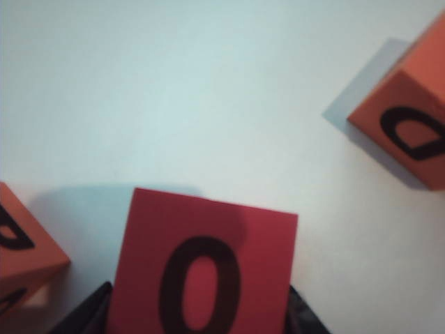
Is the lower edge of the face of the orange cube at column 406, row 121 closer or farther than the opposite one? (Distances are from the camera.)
Farther
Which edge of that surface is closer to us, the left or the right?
The right edge
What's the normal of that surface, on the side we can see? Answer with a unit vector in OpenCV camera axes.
[-0.68, 0.73, -0.10]
